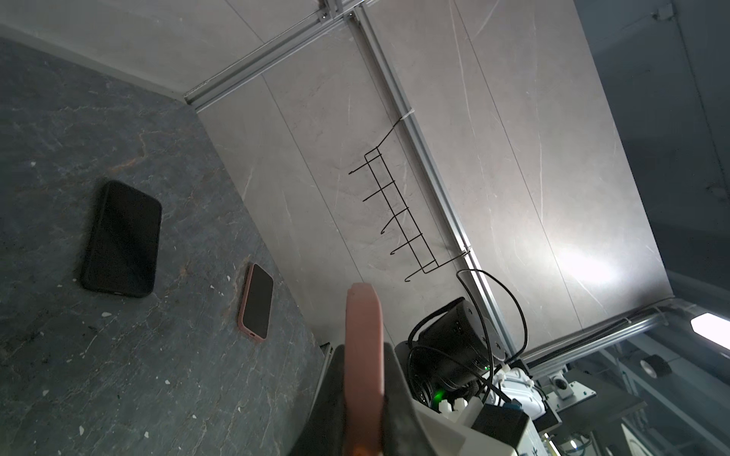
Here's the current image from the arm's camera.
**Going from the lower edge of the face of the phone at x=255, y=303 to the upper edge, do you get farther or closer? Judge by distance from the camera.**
Farther

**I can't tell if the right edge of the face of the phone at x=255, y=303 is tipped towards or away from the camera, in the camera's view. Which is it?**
Away

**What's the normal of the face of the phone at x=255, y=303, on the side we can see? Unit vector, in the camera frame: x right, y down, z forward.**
[0.89, -0.44, -0.14]

